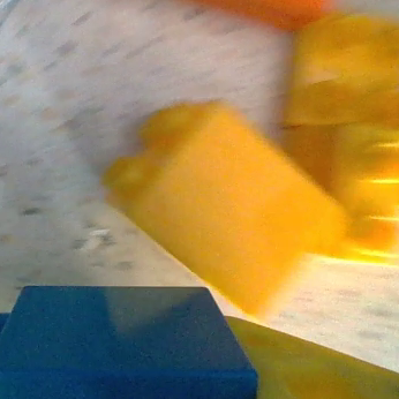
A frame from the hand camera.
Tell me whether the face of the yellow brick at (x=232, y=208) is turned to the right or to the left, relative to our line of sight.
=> To the right
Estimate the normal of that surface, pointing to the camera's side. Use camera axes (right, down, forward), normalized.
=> (0.30, 0.13, -0.95)
